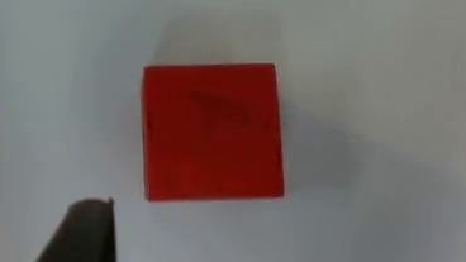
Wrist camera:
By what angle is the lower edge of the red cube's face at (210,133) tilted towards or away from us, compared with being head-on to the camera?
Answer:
towards us by 7 degrees
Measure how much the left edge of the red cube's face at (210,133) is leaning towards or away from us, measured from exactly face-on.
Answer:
towards us by 6 degrees
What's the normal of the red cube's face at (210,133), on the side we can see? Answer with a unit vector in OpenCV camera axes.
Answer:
(0.13, -0.13, -0.98)
